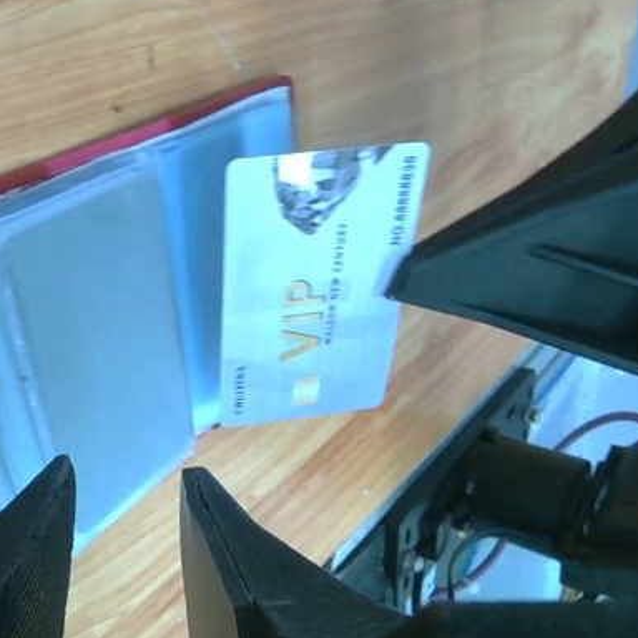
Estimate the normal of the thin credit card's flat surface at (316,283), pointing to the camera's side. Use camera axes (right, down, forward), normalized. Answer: x=0.31, y=0.49, z=-0.81
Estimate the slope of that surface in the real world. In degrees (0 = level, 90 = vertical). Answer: 41 degrees.
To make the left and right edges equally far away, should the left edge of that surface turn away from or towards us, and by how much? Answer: Turn it away from us by 20 degrees.
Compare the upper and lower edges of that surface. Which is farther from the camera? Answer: Lower.
